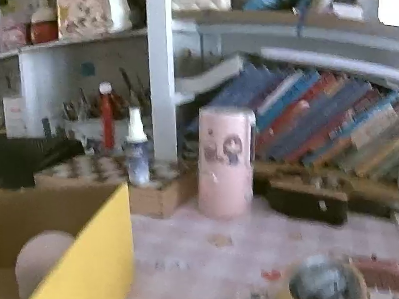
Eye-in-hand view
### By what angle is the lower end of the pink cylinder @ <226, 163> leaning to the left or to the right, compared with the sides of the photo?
1° left

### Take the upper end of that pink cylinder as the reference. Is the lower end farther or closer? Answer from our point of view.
Farther

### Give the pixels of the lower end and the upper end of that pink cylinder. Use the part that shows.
<225, 219> and <227, 107>

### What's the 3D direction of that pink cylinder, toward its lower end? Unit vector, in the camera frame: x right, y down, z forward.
(0.00, 0.98, 0.21)

